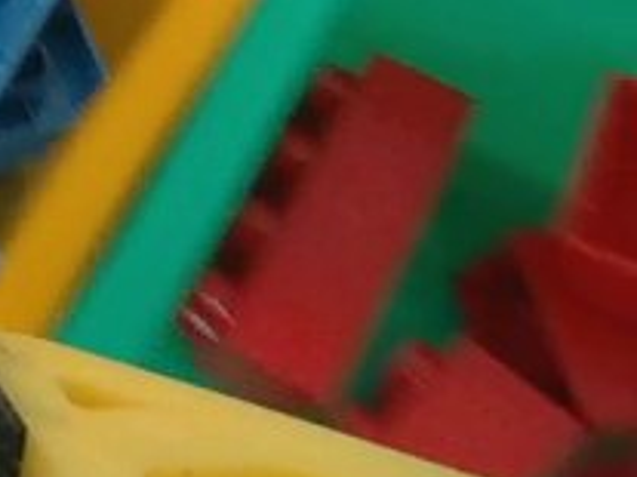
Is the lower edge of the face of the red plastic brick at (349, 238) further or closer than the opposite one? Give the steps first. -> Normal (right, down, forward): (0.20, -0.27, -0.94)
Result: closer
